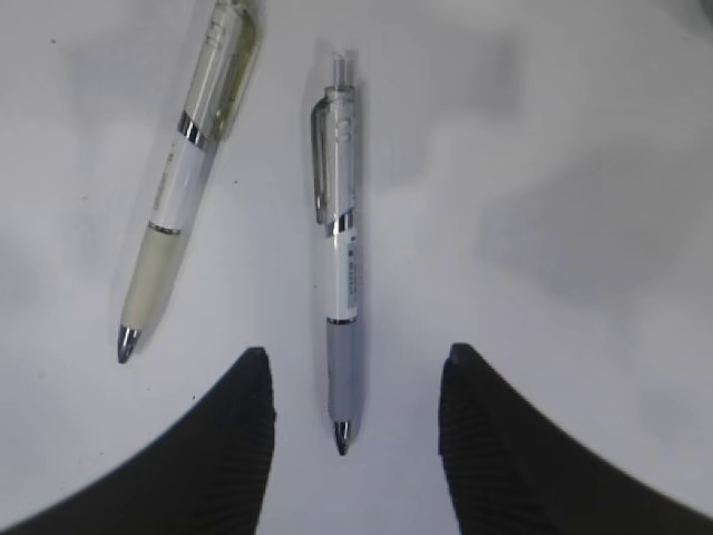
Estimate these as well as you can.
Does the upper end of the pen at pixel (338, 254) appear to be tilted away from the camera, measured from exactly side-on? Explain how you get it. Ends: upper (331, 55); lower (345, 455)
Axis, lower to upper (right, down, forward): x=-0.03, y=-0.98, z=-0.20
Result: no
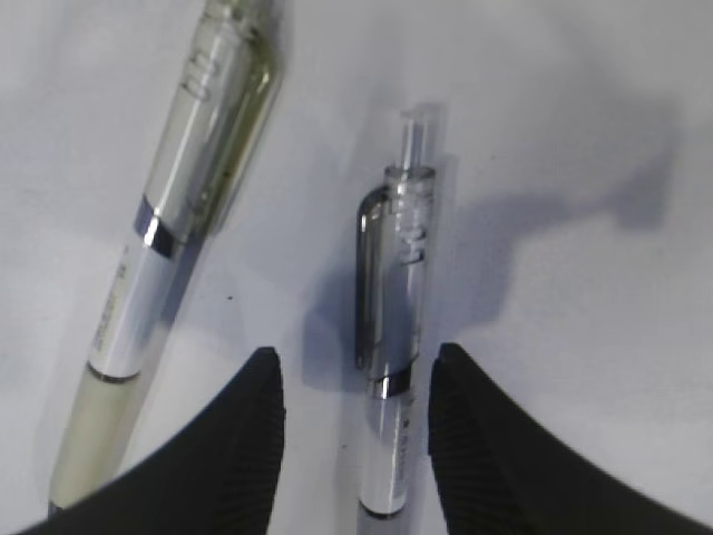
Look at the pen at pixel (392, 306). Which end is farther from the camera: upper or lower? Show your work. Ends: upper (406, 111); lower (378, 518)
Axis, lower to upper (right, down, forward): x=0.05, y=-0.95, z=-0.30
Result: lower
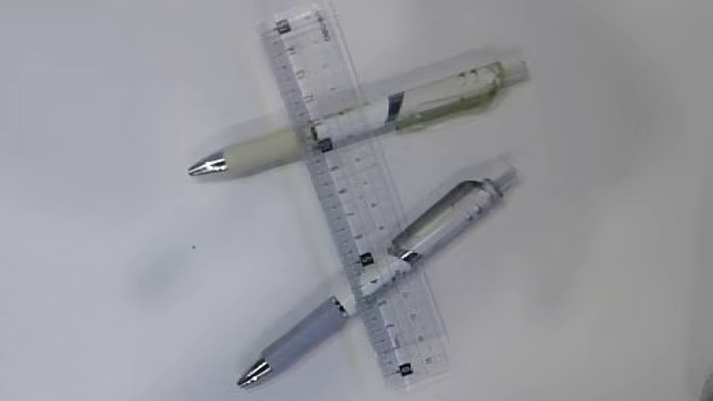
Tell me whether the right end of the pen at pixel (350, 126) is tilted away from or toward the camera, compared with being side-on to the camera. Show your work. Ends: right (527, 75); left (188, 173)
Axis, left to right (right, down, forward): x=0.95, y=-0.27, z=0.19
Result: away
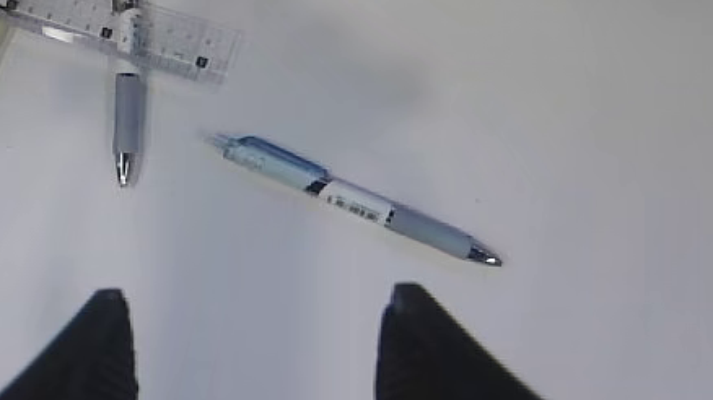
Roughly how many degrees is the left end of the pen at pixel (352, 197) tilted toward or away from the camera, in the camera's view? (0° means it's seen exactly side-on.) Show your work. Ends: left (212, 136); right (501, 263)
Axis, right to left (right, down, forward): x=-0.92, y=-0.40, z=-0.02
Result: 1° toward
